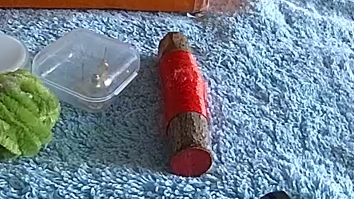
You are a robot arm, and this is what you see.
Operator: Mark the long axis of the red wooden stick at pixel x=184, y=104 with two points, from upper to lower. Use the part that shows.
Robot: x=173, y=31 and x=193, y=177
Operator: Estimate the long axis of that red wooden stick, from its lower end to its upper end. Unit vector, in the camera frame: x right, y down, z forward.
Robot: (-0.08, -0.66, 0.74)
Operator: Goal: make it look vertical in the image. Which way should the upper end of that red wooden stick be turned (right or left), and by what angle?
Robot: Turn it 8° right.
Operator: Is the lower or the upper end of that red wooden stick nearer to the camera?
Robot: Lower.
